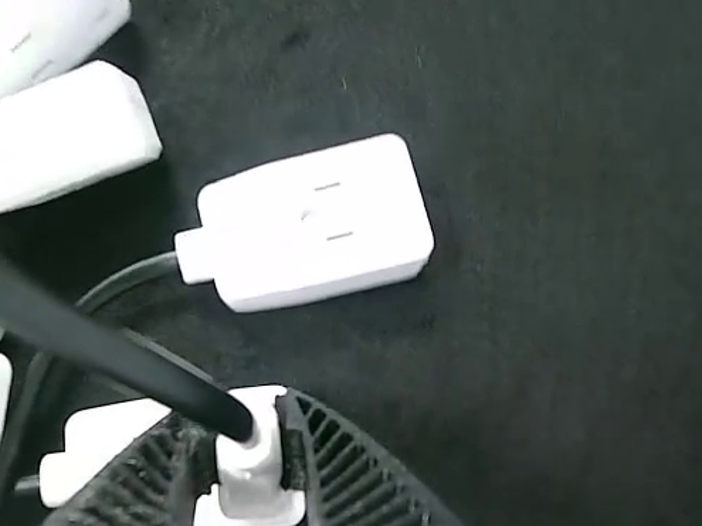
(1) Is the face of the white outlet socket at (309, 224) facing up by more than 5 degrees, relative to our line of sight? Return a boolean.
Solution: True
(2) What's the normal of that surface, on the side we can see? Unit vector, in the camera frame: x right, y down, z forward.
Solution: x=0.03, y=-0.17, z=-0.98
